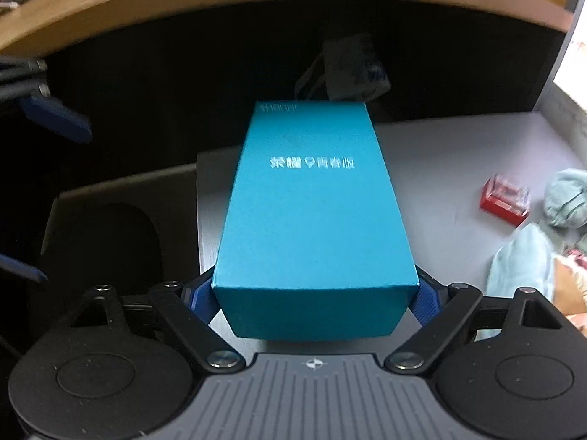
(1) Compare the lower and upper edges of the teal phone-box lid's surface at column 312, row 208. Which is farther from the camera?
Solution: the upper edge
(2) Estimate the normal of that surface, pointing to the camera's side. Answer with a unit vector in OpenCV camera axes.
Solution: [-0.02, -0.69, -0.73]
